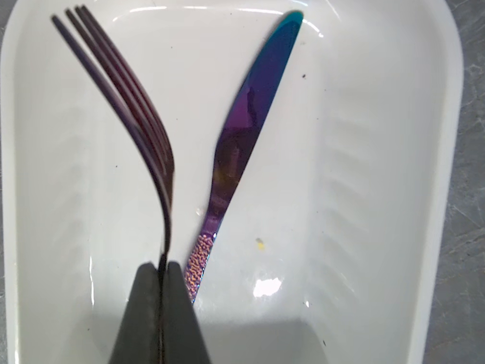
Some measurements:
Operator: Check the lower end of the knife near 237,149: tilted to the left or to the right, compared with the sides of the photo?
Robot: Left
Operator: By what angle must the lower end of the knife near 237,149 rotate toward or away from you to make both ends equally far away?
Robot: Turn it toward me by 14 degrees
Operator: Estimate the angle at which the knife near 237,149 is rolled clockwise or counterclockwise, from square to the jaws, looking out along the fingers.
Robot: CW by 19 degrees
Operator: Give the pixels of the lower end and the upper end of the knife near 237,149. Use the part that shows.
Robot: 183,296 and 288,8
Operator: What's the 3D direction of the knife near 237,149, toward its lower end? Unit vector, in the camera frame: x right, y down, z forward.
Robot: [-0.37, 0.88, 0.28]
